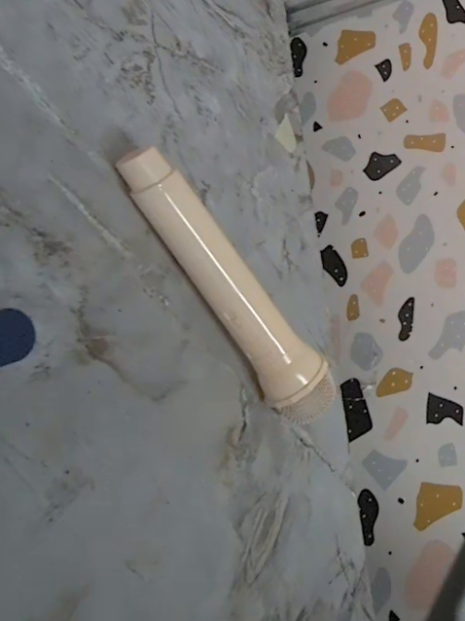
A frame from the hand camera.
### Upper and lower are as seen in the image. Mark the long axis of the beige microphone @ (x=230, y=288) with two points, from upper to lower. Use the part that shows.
(x=133, y=151) and (x=320, y=416)

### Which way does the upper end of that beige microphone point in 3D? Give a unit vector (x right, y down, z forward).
(-0.54, -0.77, -0.34)

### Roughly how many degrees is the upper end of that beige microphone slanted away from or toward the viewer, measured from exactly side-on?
19° toward

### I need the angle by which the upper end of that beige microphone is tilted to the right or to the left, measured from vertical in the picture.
35° left

